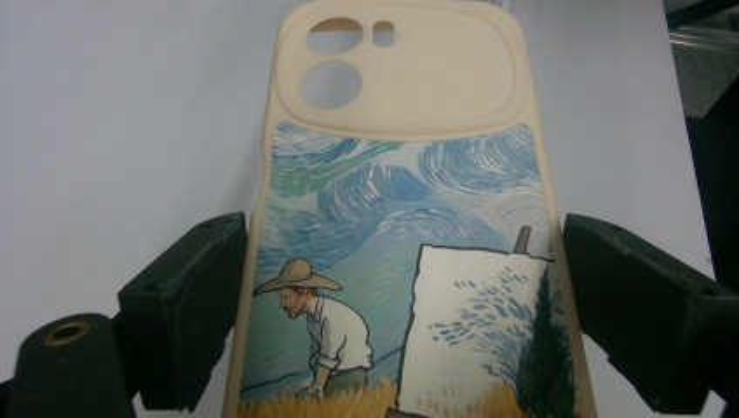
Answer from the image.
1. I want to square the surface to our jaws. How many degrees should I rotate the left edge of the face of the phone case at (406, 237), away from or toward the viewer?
0°
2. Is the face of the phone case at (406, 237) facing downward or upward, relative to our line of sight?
Up
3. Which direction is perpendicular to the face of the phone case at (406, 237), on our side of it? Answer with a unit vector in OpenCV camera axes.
(0.01, -0.40, -0.92)
